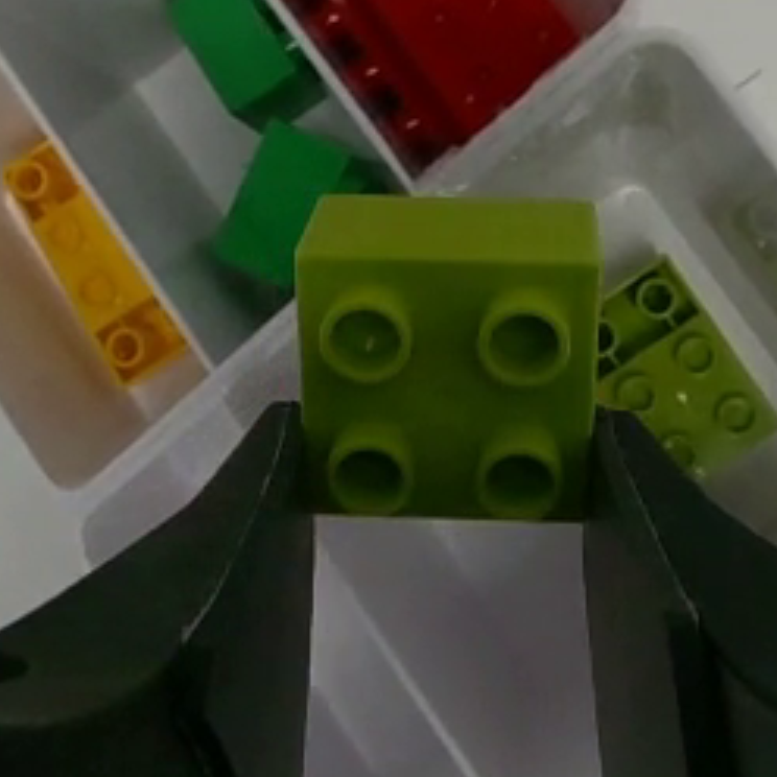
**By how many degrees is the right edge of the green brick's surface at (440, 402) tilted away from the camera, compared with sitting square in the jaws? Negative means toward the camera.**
1

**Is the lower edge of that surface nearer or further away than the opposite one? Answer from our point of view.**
Further away

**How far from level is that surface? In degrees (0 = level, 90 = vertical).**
22 deg

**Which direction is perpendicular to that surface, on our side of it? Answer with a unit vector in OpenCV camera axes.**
x=-0.04, y=0.39, z=-0.92

